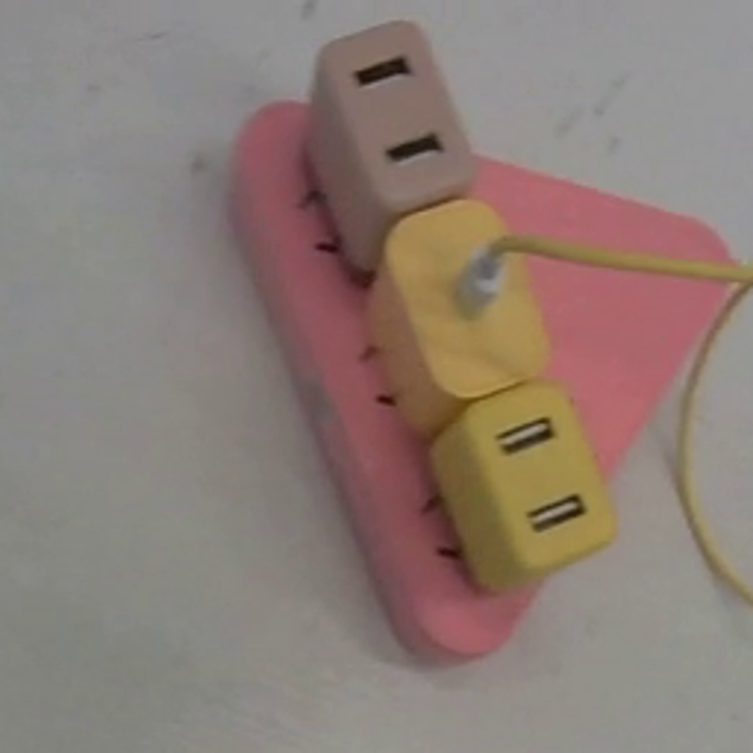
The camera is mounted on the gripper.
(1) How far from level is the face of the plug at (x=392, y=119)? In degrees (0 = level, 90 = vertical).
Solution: 15°
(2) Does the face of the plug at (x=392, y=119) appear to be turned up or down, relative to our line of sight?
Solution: Up
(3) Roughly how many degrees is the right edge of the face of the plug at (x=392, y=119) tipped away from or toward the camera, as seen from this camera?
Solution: 6° away
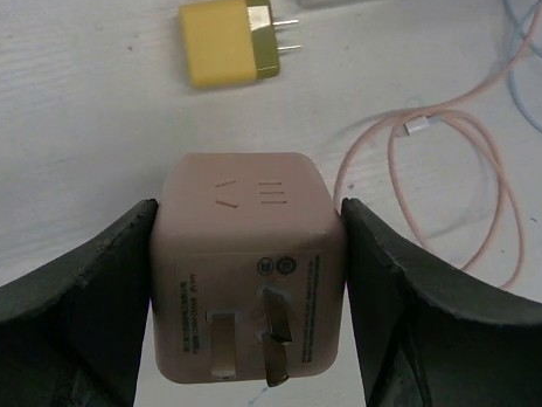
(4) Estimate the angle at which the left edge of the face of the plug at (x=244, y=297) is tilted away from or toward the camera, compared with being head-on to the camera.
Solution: 3° toward
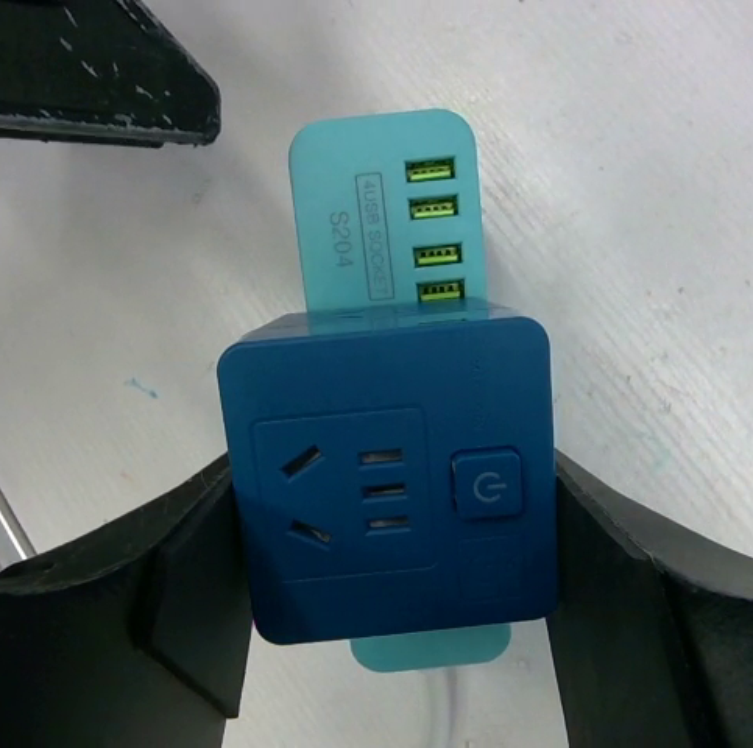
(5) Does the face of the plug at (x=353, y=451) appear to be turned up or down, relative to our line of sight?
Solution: Down
